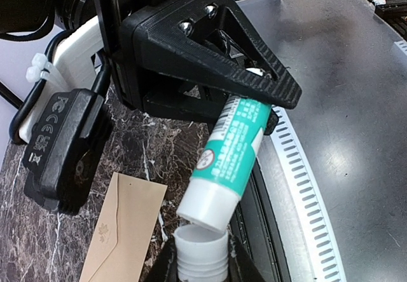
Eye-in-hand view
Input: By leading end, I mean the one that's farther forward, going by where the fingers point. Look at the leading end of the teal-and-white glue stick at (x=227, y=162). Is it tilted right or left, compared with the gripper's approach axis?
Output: right
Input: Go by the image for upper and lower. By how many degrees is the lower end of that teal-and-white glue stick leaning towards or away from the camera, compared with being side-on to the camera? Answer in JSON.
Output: {"direction": "towards", "degrees": 20}
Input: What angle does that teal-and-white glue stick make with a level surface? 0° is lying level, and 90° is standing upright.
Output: 1 deg
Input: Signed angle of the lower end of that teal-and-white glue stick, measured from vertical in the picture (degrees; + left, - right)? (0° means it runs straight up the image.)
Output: 22
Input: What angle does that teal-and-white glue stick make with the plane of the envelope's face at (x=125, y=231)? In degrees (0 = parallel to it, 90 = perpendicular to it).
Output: 1 deg
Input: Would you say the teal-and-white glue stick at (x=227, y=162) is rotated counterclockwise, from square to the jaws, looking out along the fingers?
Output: no
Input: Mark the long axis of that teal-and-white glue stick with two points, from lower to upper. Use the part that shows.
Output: (x=200, y=225) and (x=251, y=97)
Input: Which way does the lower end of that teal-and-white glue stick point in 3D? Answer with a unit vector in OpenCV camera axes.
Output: (-0.39, 0.85, -0.36)
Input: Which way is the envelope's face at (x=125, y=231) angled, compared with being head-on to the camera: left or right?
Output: left
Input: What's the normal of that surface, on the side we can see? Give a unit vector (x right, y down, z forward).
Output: (-0.25, -0.45, -0.86)
